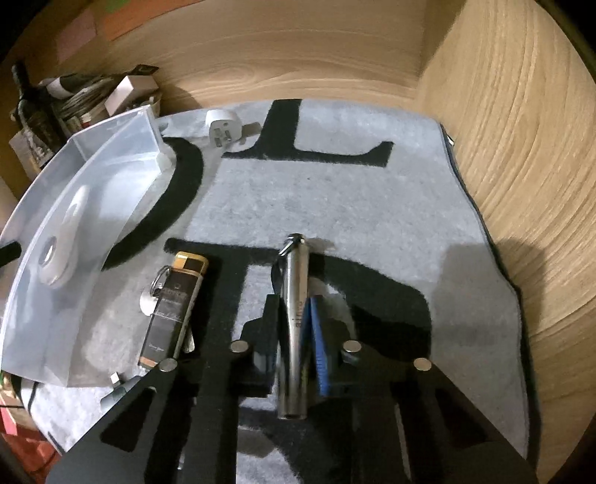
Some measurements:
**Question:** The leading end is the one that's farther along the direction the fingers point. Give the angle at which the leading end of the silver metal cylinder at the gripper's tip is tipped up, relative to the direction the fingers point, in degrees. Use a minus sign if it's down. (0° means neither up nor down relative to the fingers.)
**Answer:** 41

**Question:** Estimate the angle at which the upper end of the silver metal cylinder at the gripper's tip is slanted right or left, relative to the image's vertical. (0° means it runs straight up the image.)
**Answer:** 2 degrees right

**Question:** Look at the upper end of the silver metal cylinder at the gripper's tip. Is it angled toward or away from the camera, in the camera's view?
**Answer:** Away

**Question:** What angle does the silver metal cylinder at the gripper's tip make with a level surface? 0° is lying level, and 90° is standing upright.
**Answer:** 0 degrees

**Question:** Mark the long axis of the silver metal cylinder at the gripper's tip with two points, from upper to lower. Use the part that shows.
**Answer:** 297,233 and 291,418

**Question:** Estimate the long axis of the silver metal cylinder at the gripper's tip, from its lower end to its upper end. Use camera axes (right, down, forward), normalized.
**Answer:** (0.02, -0.82, 0.58)

